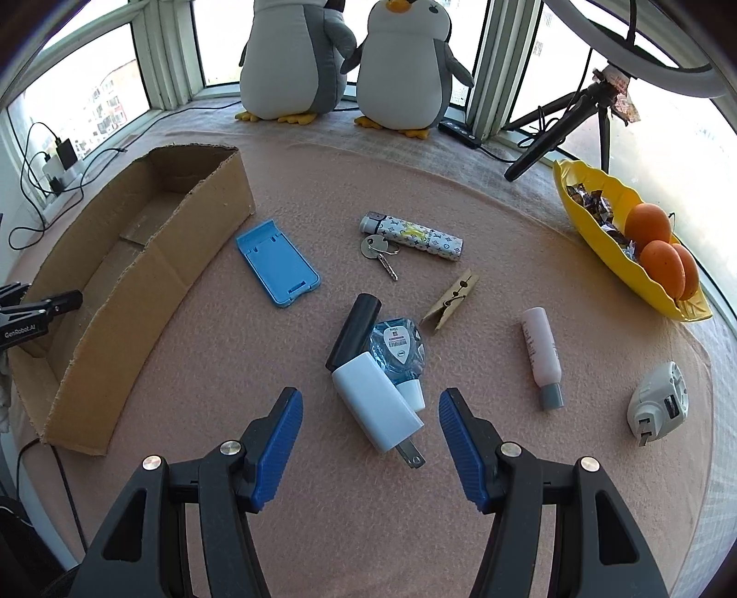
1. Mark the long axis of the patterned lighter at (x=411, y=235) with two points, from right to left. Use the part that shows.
(x=461, y=252) and (x=361, y=219)
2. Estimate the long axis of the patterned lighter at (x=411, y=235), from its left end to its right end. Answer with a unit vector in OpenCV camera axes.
(0.93, 0.33, -0.16)
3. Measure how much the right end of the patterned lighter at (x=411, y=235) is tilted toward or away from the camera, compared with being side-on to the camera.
6 deg toward
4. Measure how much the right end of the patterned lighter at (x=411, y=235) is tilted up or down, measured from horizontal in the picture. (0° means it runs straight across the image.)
18 deg down
